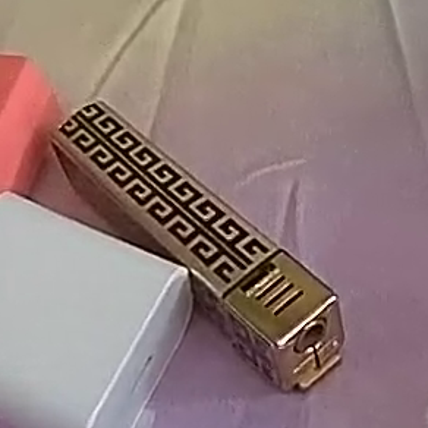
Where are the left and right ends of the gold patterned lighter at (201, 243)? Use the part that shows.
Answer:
(66, 119) and (337, 364)
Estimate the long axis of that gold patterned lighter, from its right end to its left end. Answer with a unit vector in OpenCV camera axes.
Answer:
x=-0.62, y=-0.53, z=0.58
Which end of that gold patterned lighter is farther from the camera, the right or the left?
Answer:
the left end
